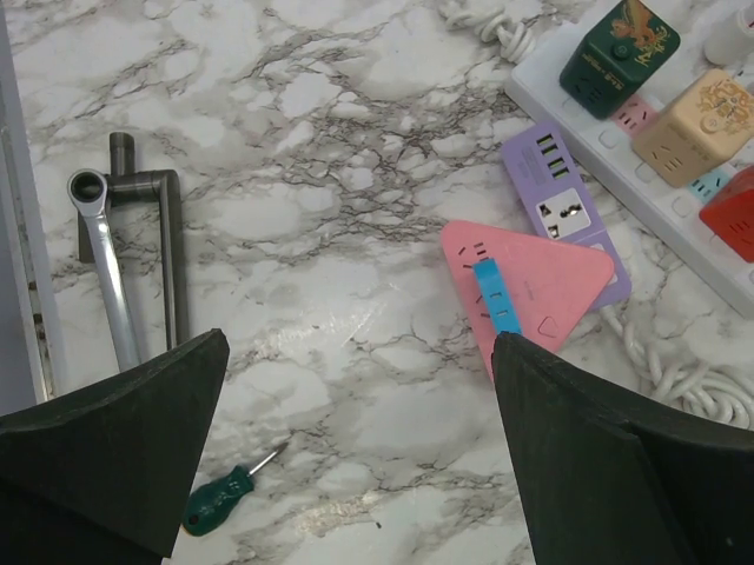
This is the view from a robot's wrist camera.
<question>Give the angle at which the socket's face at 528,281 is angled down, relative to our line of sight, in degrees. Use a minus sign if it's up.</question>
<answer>0</answer>
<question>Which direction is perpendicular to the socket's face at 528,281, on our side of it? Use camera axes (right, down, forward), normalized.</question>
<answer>x=-0.37, y=0.00, z=-0.93</answer>
